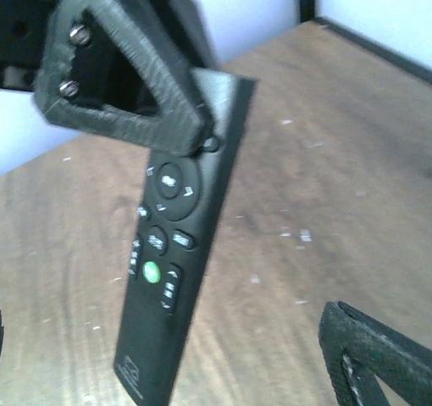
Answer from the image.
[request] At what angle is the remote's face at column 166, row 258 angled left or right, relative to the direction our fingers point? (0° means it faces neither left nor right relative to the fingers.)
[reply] 44° left.
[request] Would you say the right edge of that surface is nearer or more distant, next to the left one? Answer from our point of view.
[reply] Nearer.
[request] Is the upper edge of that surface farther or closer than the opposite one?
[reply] Closer.
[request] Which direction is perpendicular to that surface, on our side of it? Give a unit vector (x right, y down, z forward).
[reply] x=-0.59, y=0.12, z=-0.80
